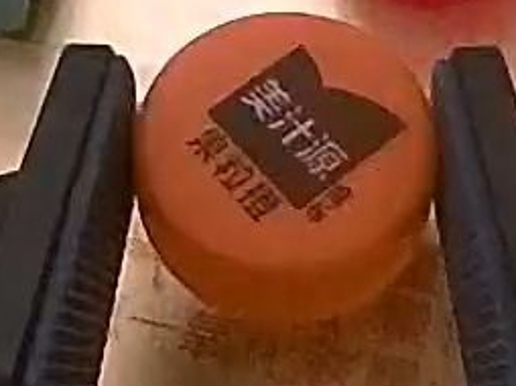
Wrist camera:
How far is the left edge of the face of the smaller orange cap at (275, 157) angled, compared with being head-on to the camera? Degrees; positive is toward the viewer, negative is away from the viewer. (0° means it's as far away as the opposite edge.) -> 0
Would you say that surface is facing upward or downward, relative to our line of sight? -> up
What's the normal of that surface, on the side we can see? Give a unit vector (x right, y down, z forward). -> (-0.01, -0.41, -0.91)
